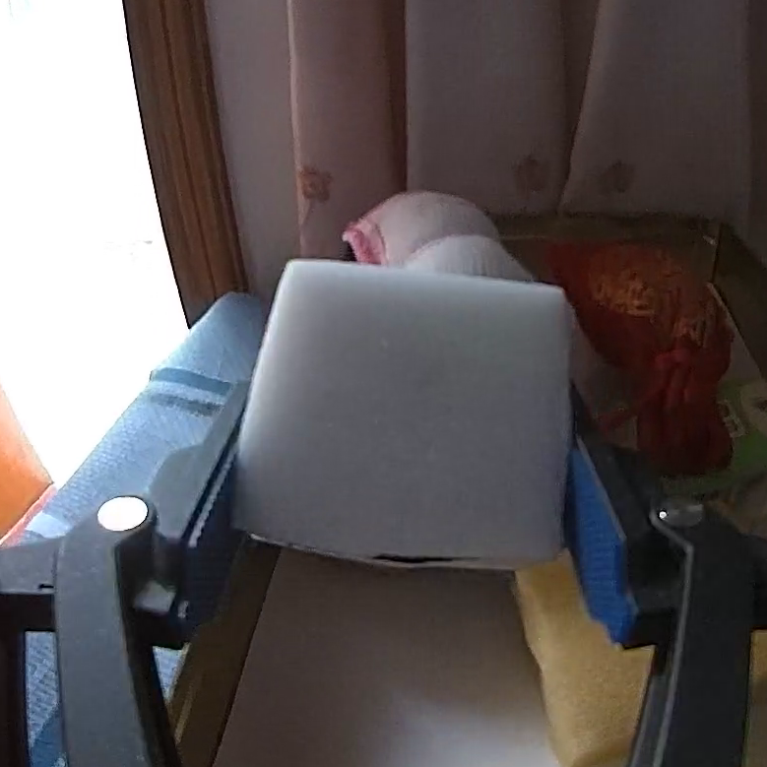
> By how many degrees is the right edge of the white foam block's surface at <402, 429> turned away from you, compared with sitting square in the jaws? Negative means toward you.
4
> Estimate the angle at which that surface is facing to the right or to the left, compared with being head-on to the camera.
to the right by 4°
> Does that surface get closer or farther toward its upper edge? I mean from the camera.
farther
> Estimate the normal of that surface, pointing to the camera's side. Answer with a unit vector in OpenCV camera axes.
x=0.05, y=-0.35, z=-0.94
